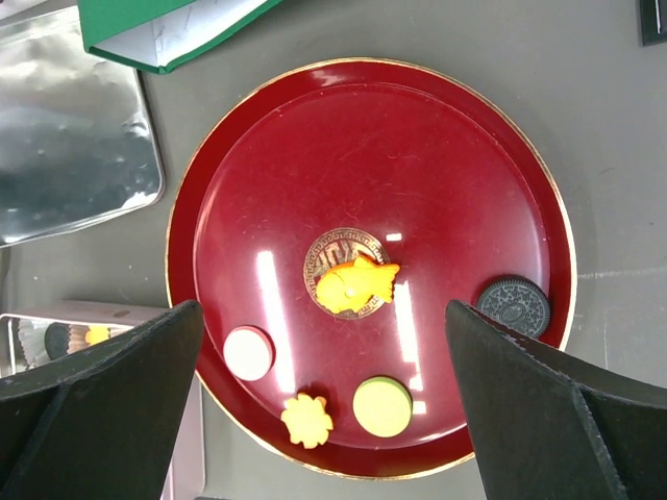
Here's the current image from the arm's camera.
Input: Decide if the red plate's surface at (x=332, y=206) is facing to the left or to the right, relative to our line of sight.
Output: left
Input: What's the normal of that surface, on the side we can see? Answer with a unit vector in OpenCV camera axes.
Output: [-0.32, 0.07, -0.94]
